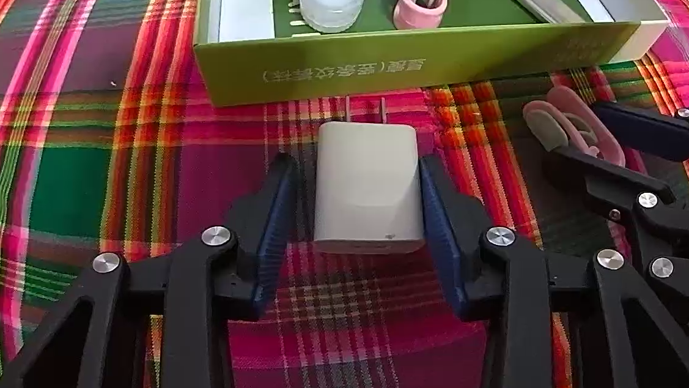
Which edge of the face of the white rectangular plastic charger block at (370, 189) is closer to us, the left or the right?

The left edge.

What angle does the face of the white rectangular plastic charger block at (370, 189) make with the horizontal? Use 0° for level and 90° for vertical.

4°.

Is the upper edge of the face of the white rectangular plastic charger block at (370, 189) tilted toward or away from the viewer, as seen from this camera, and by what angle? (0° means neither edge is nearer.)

16° away from the viewer.

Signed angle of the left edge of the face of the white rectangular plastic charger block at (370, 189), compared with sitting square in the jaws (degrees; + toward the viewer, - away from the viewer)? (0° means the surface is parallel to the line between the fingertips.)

5

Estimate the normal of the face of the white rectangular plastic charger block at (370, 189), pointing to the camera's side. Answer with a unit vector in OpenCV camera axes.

x=0.07, y=-0.25, z=-0.96

